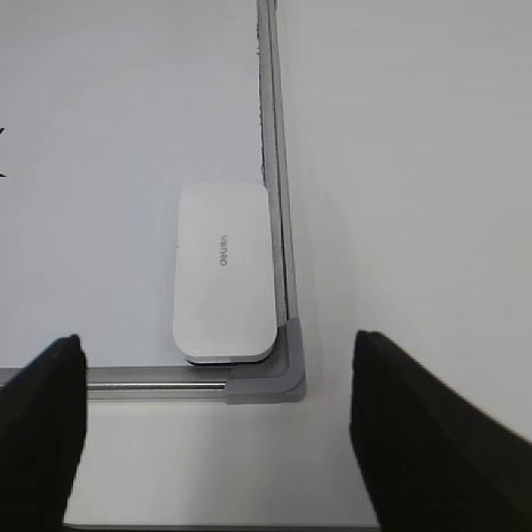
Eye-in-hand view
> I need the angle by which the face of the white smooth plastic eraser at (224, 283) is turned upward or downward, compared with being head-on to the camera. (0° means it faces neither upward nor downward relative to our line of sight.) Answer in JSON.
{"direction": "up", "degrees": 32}
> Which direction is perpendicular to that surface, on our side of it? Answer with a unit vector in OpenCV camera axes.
x=0.02, y=-0.55, z=-0.83
